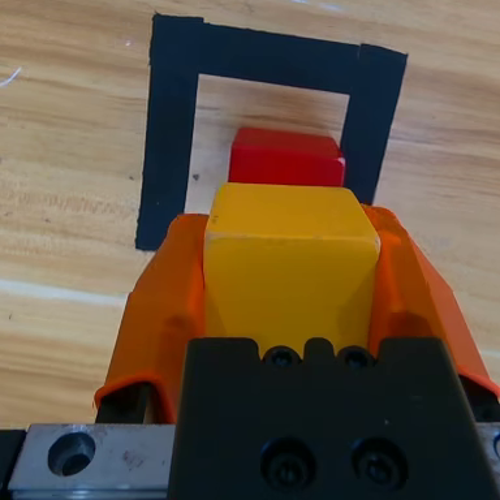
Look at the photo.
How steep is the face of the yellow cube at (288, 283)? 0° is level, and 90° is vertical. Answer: 4 degrees
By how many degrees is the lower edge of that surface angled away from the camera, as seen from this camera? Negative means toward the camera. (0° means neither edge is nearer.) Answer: 29
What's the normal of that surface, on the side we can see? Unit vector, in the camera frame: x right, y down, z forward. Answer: x=0.02, y=0.43, z=-0.90
